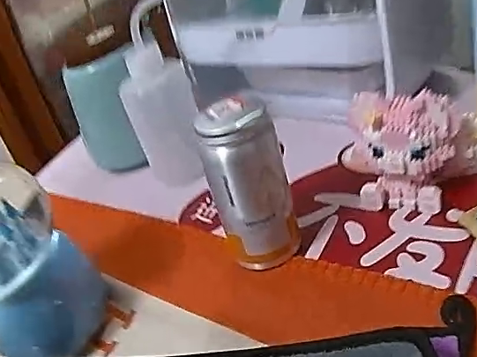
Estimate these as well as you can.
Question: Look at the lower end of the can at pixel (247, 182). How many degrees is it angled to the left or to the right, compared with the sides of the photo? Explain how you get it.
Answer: Ends: lower (270, 268); upper (226, 96)
Result: Right by 14 deg

